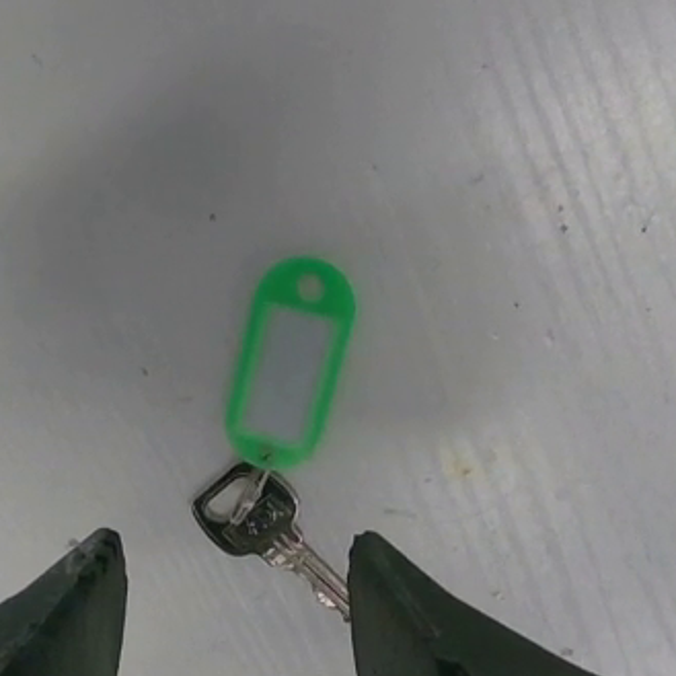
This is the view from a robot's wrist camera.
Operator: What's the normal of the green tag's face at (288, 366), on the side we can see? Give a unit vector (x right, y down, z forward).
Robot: [-0.08, 0.27, -0.96]
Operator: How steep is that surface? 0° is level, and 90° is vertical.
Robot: 0°.
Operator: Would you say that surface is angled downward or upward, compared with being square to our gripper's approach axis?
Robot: Upward.
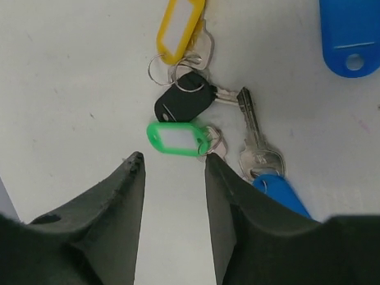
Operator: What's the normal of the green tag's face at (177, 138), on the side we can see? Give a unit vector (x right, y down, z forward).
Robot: [-0.58, 0.48, -0.66]
